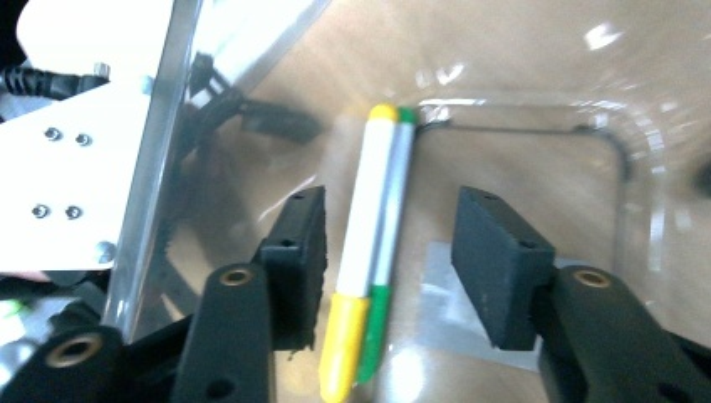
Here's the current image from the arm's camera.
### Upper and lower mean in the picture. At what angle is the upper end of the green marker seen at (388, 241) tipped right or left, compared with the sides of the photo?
8 degrees right.

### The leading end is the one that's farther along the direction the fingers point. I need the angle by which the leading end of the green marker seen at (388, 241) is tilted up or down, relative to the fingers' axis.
69 degrees up.

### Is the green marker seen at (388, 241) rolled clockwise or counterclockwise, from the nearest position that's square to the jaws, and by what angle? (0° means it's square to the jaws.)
8 degrees clockwise.

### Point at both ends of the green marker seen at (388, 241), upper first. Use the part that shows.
(406, 108) and (368, 384)

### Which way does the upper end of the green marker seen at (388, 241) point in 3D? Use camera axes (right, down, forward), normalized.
(0.14, -0.99, 0.06)

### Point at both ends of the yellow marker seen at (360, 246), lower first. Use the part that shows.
(333, 402) and (385, 104)

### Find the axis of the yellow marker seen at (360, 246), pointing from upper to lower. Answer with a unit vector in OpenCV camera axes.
(-0.18, 0.98, -0.13)

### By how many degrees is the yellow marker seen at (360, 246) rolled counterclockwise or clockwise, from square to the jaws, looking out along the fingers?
11 degrees clockwise.

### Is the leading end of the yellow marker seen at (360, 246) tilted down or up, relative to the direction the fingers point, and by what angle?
64 degrees up.

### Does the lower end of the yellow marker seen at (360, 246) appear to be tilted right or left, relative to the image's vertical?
Left.

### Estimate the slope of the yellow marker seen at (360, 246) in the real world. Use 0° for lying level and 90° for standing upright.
3 degrees.

